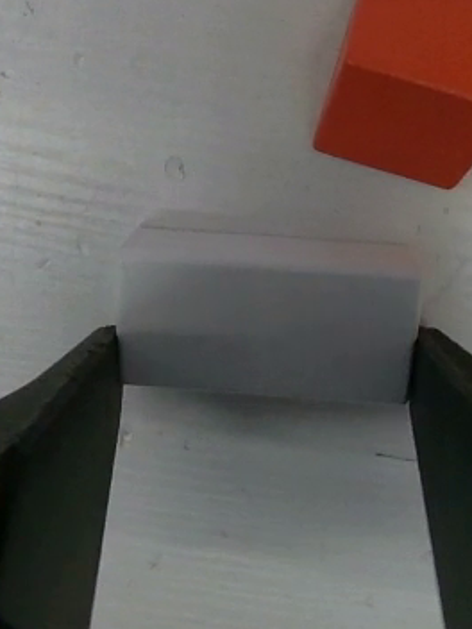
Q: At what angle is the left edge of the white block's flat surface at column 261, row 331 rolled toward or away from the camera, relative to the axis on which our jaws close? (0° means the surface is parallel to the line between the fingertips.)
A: Away from the camera by 4 degrees
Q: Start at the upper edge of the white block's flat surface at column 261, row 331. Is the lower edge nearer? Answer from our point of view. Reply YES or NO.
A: NO
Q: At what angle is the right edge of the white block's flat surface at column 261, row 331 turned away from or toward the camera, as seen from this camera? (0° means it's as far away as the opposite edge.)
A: Toward the camera by 5 degrees
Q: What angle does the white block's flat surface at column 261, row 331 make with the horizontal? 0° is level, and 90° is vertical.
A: 6 degrees
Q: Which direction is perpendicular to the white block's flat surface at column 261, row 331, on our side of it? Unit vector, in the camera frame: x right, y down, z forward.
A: x=-0.12, y=0.33, z=-0.94
